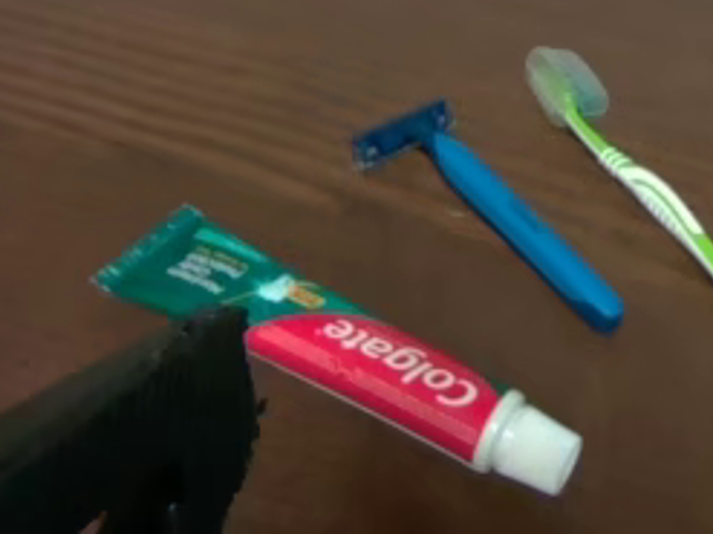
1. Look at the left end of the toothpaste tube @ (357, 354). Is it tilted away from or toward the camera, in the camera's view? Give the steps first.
Ends: left (134, 225); right (569, 476)
Axis, right to left (right, down, forward): x=-0.76, y=-0.44, z=0.47
Result: Away
